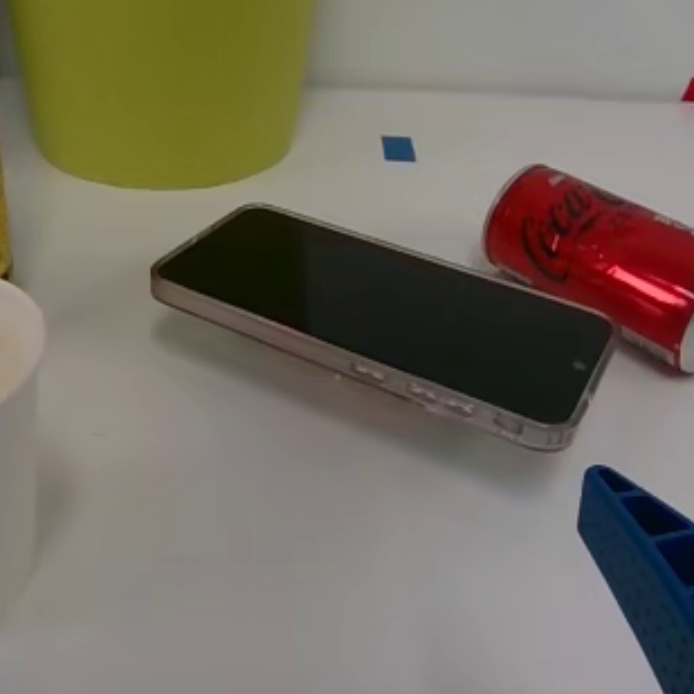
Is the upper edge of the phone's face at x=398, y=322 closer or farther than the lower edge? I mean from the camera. Farther.
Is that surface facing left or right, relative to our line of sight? Right.
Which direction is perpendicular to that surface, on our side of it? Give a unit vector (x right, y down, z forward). x=0.09, y=-0.81, z=-0.57
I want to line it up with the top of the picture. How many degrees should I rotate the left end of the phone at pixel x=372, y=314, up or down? Turn it down by 22 degrees.
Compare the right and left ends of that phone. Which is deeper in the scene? The left end.
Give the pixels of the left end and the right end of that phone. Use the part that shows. x=166, y=232 and x=593, y=401
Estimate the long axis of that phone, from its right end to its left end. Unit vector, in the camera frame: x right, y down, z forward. x=-0.86, y=-0.36, z=0.37
